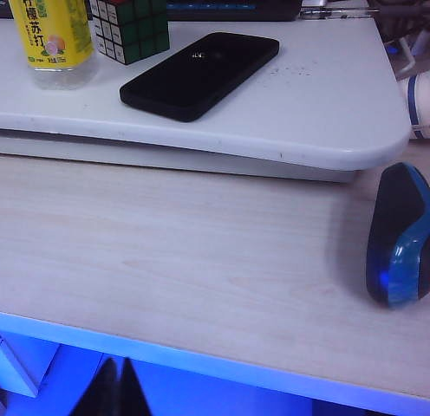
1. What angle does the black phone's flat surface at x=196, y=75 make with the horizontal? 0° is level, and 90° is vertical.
0 degrees.
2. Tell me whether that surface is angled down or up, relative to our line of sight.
Up.
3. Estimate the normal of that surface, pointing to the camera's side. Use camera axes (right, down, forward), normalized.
x=0.01, y=-0.73, z=-0.68
